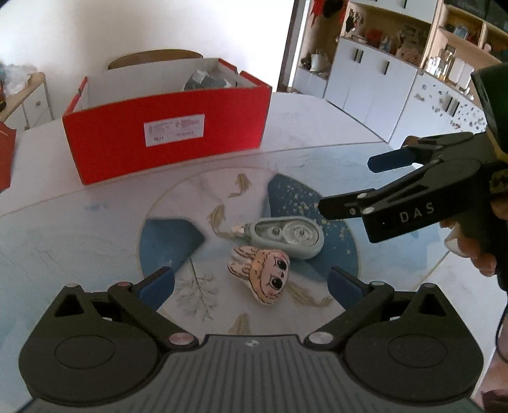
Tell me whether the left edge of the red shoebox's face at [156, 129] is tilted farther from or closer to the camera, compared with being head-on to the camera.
Closer
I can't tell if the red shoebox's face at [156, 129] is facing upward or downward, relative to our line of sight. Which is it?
Down
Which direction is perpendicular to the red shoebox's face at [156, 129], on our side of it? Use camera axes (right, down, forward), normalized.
x=0.45, y=0.72, z=-0.53
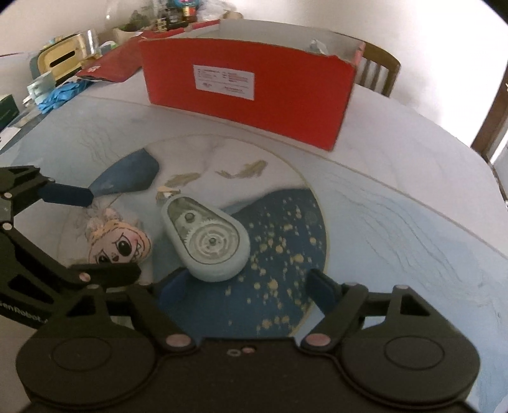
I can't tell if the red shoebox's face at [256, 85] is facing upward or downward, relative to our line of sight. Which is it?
Down
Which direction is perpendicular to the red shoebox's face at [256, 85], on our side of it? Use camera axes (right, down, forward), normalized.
x=-0.44, y=0.73, z=-0.52
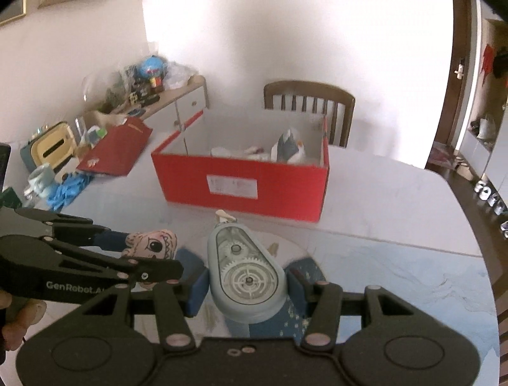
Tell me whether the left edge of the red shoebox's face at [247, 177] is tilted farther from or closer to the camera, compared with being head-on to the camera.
Farther
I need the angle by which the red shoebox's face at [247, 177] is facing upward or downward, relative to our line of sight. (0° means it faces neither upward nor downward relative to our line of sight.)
Down by 40°
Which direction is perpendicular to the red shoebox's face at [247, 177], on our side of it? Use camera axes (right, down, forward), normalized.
x=-0.25, y=0.66, z=-0.71
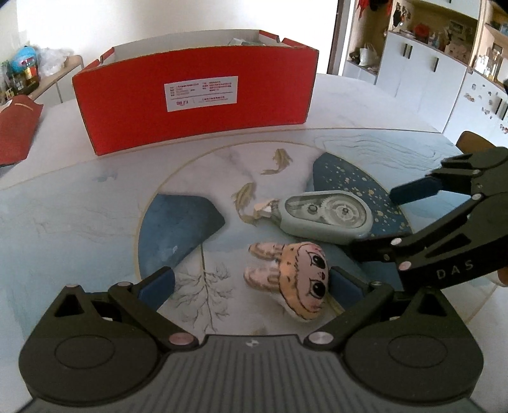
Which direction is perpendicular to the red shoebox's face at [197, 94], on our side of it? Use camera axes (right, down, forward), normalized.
x=0.29, y=0.76, z=-0.59
